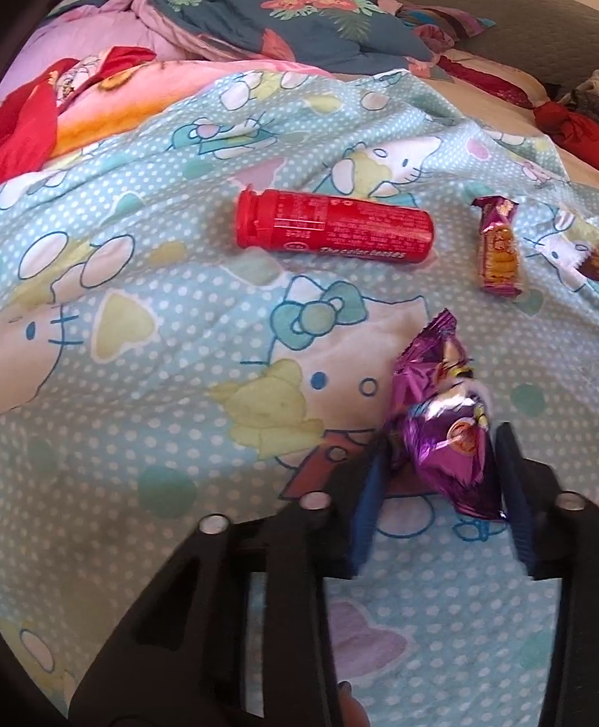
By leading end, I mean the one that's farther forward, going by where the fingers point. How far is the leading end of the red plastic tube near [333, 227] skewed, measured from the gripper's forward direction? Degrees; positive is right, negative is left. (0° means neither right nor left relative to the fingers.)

64

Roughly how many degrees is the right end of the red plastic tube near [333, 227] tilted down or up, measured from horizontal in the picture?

8 degrees down

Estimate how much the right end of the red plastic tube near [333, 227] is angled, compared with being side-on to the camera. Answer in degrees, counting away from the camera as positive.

9

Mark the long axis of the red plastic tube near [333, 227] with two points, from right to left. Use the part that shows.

[433, 244] and [234, 216]

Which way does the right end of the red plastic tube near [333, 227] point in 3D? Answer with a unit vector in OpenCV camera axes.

(1.00, 0.04, 0.08)

